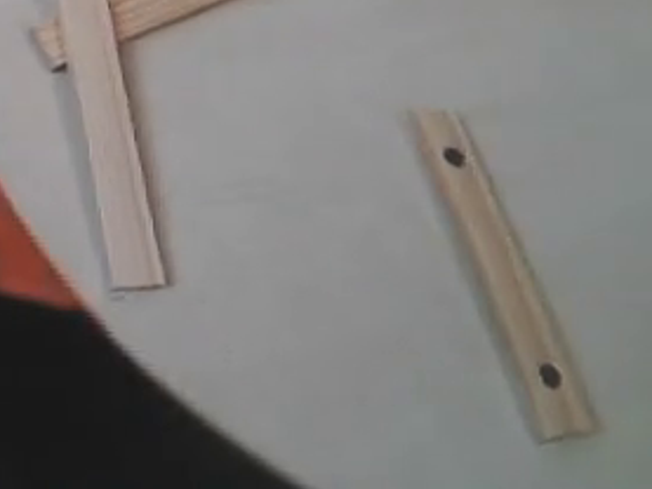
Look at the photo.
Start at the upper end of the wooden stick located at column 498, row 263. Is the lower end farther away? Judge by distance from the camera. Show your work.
Ends: lower column 572, row 436; upper column 429, row 106
Axis, upper to lower (right, down, forward): (0.28, 0.93, -0.23)
Result: nope
